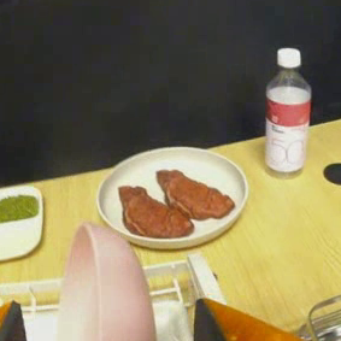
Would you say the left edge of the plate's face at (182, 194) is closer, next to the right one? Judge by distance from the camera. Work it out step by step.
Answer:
Normal (right, down, forward): x=-0.12, y=-0.78, z=-0.62
Result: Nope
